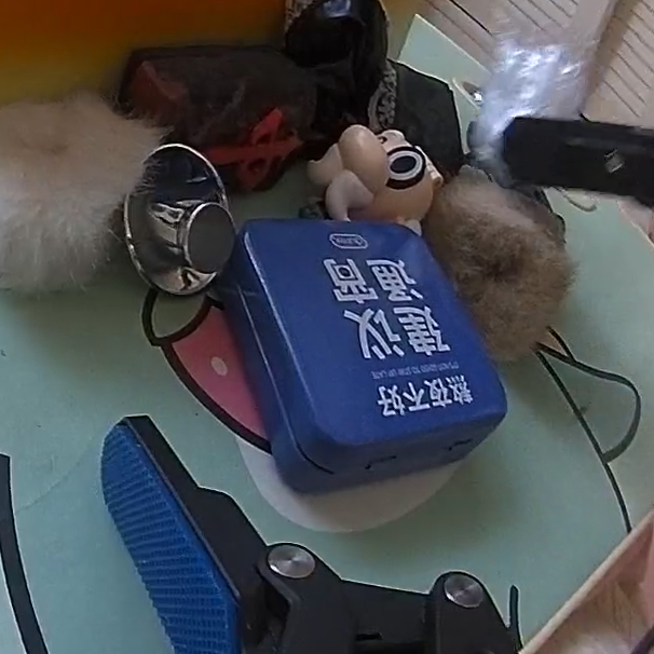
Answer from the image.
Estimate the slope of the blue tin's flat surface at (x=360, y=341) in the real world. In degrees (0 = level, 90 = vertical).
3°.
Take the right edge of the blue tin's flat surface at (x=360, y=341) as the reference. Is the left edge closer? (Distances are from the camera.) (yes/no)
Yes.
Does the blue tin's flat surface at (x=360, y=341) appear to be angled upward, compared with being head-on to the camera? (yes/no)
Yes.
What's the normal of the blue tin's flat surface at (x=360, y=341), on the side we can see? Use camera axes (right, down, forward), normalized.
x=0.44, y=-0.61, z=-0.65
